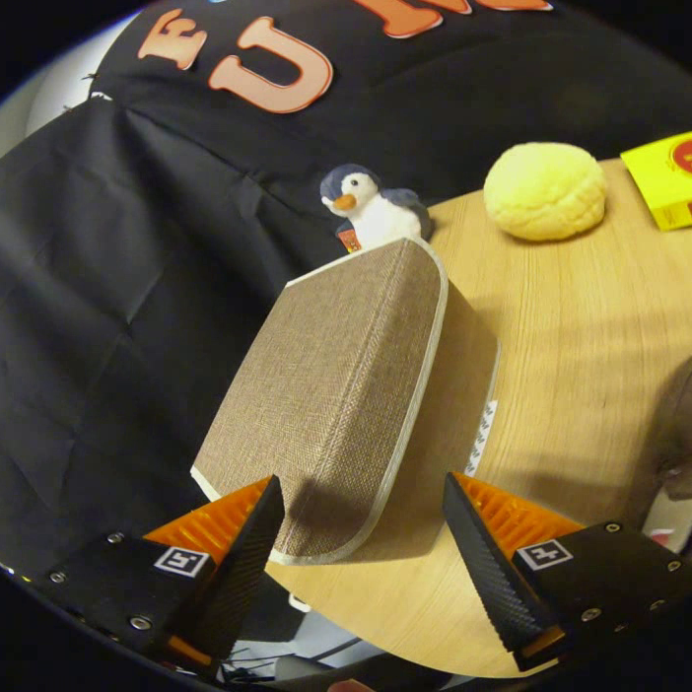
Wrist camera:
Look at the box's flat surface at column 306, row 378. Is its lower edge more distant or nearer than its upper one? nearer
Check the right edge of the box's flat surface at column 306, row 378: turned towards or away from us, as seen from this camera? towards us
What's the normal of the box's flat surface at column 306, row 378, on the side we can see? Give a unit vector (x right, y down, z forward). (-0.67, -0.50, -0.54)
